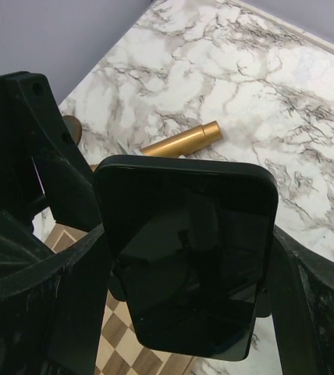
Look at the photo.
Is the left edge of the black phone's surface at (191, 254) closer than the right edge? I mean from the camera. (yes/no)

No.

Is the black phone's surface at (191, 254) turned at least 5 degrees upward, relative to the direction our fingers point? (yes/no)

Yes.

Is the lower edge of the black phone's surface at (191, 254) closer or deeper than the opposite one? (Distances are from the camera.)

Deeper.

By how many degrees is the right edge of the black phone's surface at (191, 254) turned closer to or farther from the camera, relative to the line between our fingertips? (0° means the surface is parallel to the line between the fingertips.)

Closer by 7 degrees.

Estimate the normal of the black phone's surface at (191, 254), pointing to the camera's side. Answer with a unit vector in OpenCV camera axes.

(-0.21, 0.54, -0.81)

